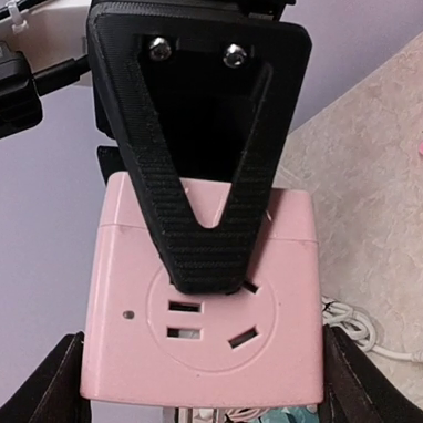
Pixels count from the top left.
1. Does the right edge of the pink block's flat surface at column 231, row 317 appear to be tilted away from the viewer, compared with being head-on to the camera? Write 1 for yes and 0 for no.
1
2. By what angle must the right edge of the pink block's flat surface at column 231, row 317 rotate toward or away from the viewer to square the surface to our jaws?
Turn it toward the viewer by 10 degrees.
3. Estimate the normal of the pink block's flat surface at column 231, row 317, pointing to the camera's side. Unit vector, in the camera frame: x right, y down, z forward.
x=0.19, y=-0.35, z=-0.92
